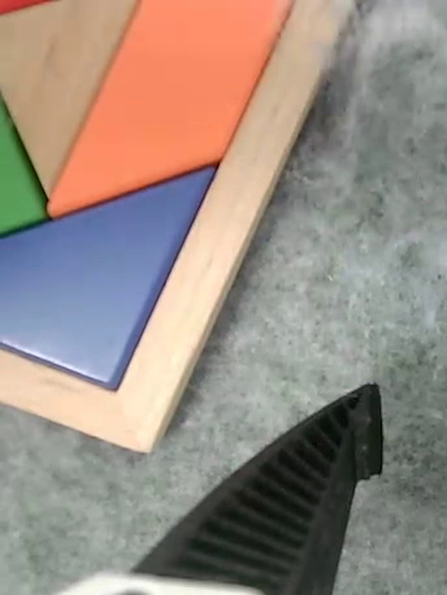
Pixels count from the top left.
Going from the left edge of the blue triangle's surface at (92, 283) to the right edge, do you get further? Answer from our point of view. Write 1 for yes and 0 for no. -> 0
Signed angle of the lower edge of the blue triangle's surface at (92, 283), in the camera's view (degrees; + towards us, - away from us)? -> 0
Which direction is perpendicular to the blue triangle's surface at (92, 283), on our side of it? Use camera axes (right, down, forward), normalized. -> (-0.16, 0.02, -0.99)
